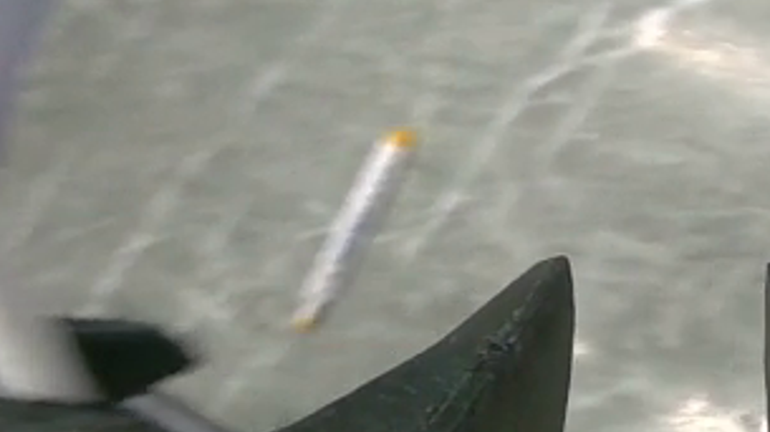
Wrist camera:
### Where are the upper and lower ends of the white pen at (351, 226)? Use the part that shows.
(401, 126) and (299, 329)

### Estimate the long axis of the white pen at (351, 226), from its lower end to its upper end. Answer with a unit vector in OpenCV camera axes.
x=0.42, y=-0.87, z=-0.27

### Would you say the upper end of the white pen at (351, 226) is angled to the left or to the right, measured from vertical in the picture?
Right.

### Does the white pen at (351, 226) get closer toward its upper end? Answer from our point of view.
Yes.

